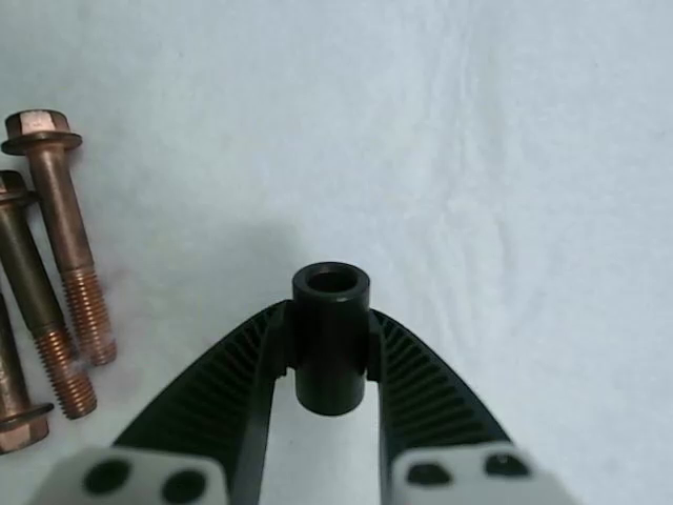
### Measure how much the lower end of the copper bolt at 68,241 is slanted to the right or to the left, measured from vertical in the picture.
Right by 16 deg.

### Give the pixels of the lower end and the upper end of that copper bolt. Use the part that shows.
104,364 and 31,110

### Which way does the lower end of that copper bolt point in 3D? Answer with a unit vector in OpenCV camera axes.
x=0.21, y=0.97, z=0.12

